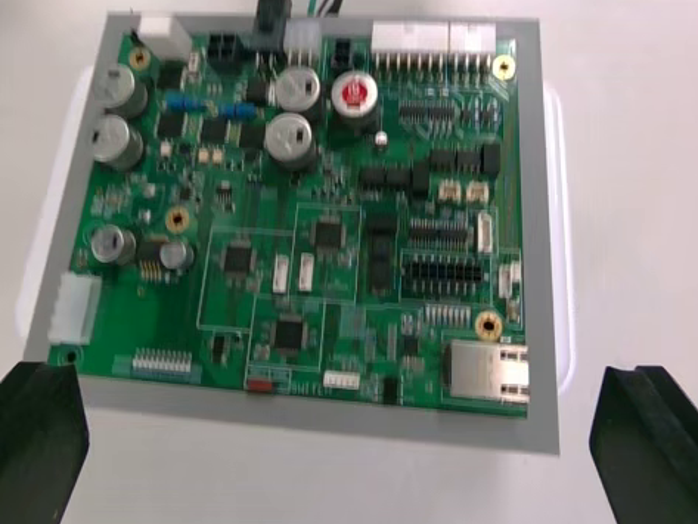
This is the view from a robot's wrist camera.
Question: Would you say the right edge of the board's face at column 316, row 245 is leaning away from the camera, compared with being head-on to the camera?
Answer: Nope

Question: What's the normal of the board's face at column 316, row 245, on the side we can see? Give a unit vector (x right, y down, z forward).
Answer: [-0.11, -0.09, -0.99]

